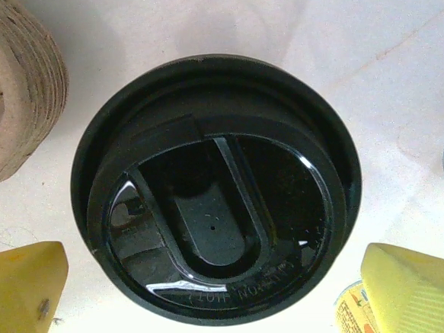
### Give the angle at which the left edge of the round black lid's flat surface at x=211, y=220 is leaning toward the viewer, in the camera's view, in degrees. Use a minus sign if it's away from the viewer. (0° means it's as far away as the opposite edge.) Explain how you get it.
Normal (right, down, forward): (0.04, 0.46, -0.88)
Result: 1

